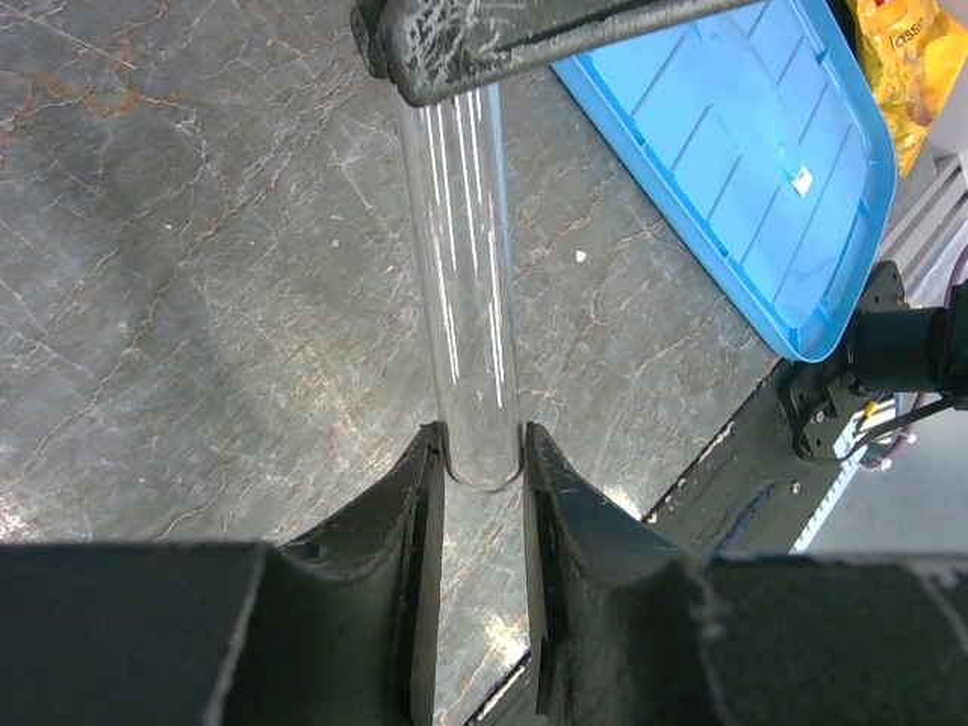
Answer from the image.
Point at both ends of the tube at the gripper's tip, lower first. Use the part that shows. column 486, row 492 and column 448, row 89
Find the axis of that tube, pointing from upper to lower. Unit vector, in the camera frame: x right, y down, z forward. x=0.08, y=0.91, z=0.40
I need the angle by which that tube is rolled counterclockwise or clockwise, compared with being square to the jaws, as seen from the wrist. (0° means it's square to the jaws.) 5 degrees counterclockwise
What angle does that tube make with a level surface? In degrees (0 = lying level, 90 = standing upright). 18 degrees
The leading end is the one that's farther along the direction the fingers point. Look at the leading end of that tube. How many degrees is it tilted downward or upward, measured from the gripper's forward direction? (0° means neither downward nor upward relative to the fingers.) 64 degrees upward
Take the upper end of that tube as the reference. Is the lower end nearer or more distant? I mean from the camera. more distant
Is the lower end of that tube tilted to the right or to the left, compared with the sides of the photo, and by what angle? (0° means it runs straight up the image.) 5 degrees to the right
